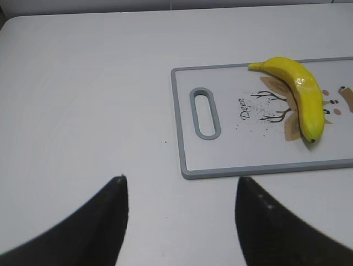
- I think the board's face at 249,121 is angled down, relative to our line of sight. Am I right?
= Nope.
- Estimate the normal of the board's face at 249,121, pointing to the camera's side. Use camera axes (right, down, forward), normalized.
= [-0.01, -0.60, -0.80]
